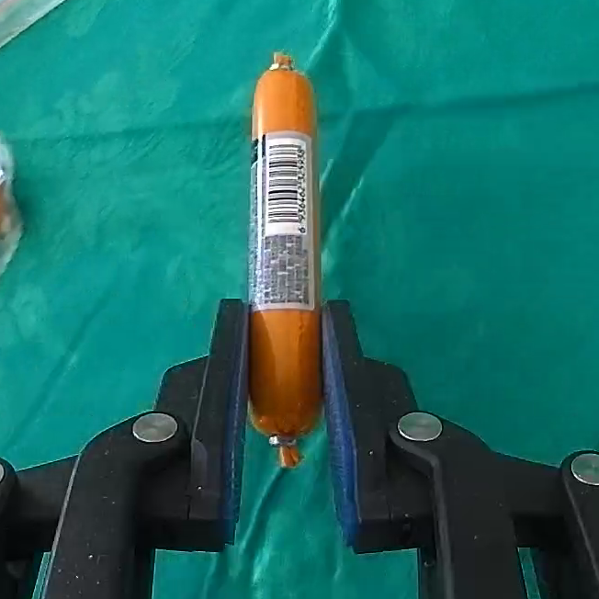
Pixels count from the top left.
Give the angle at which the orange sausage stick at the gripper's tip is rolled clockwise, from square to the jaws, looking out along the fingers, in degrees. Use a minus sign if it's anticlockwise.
0
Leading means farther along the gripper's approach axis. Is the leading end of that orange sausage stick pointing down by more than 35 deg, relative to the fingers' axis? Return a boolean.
False
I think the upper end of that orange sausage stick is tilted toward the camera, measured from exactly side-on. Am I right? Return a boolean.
False
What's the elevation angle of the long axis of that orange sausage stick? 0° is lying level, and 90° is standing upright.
0 deg
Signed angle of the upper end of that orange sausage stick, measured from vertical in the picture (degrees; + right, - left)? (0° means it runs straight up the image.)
0
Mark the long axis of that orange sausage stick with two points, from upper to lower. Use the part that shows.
<283, 52> and <284, 467>
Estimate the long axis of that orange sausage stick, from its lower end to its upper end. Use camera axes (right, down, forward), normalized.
(-0.01, -0.97, 0.26)
